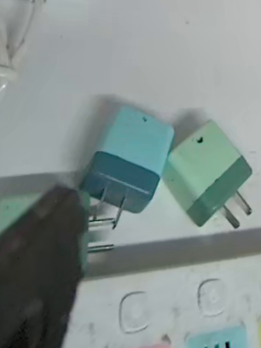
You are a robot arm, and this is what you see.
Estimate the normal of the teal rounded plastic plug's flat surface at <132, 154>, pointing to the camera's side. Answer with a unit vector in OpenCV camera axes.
[0.30, -0.37, -0.88]
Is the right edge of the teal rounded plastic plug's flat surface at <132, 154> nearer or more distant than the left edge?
more distant
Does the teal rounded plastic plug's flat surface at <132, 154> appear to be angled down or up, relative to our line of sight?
up
